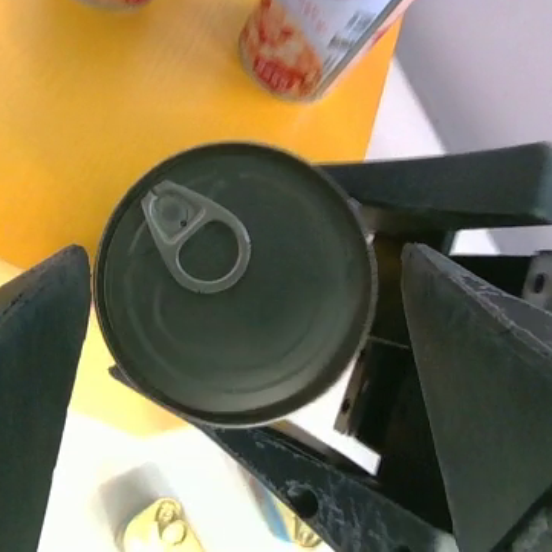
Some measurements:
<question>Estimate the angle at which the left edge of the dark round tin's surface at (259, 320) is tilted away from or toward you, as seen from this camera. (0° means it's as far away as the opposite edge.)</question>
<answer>toward by 7°</answer>
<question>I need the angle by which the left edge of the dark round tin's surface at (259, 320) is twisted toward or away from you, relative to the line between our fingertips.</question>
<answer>toward by 7°</answer>
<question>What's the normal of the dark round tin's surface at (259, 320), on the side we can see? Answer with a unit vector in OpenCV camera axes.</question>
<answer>x=0.15, y=-0.03, z=-0.99</answer>
